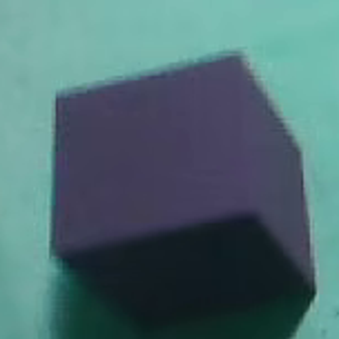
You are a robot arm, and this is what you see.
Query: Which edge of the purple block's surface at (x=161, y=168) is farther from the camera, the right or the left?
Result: The left edge.
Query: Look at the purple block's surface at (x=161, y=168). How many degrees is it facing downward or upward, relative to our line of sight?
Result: 36° upward.
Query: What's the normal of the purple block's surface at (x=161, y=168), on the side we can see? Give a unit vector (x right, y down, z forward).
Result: x=-0.38, y=-0.55, z=-0.75
